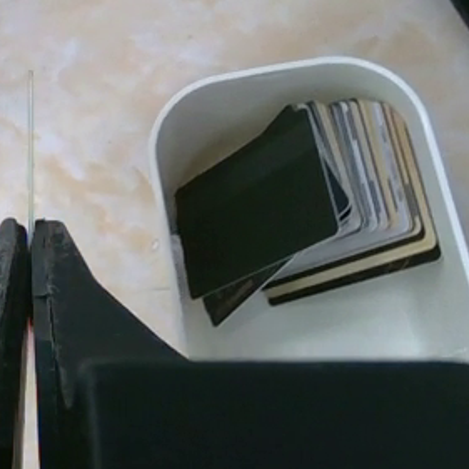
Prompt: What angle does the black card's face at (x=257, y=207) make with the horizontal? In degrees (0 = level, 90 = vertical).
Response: 44°

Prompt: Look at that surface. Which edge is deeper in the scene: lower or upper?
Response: upper

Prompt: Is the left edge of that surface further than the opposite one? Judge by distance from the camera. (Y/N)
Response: Y

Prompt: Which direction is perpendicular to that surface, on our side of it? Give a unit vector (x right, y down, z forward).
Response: [-0.70, -0.14, -0.70]

